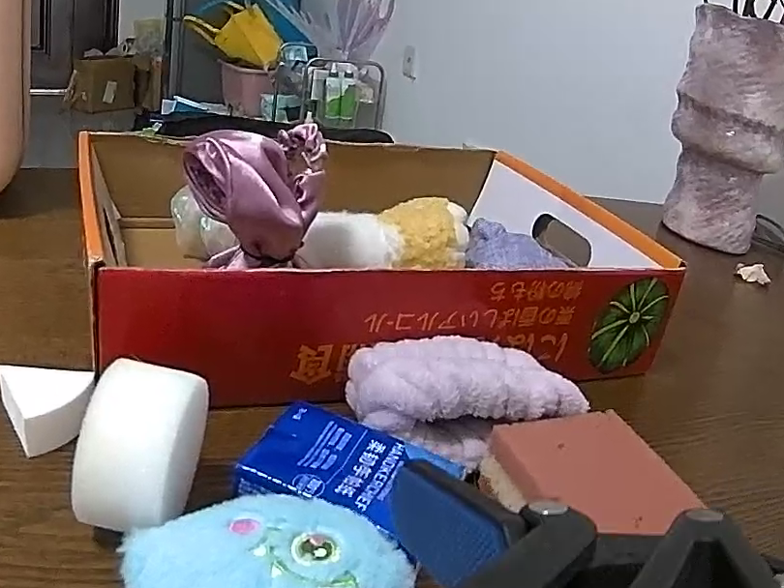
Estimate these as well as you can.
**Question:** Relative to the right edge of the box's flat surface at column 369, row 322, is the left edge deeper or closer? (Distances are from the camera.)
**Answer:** closer

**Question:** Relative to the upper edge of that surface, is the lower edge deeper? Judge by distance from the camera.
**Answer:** yep

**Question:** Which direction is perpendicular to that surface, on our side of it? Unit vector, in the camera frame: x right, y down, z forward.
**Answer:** (0.39, 0.48, -0.79)

